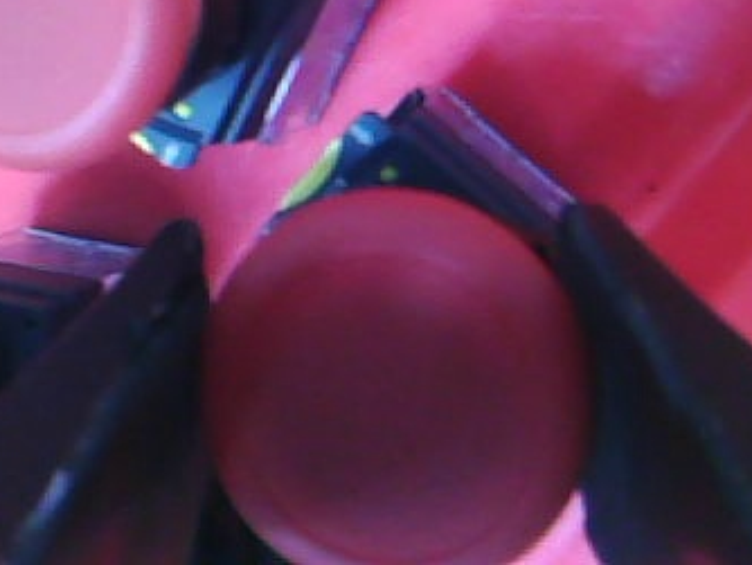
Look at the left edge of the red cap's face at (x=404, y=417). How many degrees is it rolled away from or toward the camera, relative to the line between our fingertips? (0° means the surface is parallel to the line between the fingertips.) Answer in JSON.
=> {"direction": "away", "degrees": 4}
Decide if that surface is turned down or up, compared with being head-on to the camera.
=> Down
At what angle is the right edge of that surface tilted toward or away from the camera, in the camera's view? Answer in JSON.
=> {"direction": "toward", "degrees": 4}
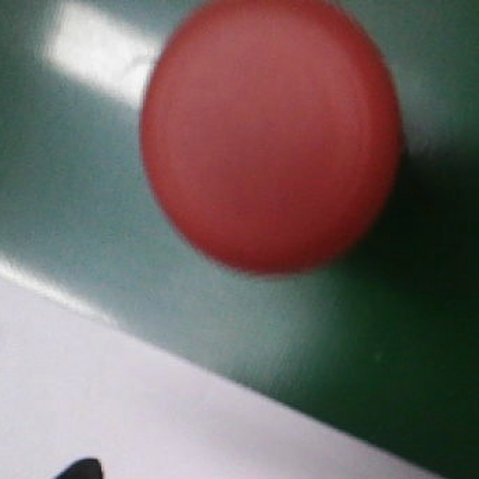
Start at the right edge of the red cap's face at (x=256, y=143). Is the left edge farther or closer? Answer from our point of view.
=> Farther
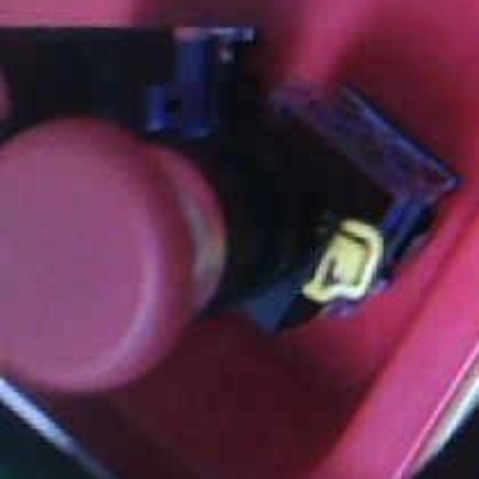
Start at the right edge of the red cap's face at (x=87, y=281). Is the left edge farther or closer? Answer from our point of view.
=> Farther
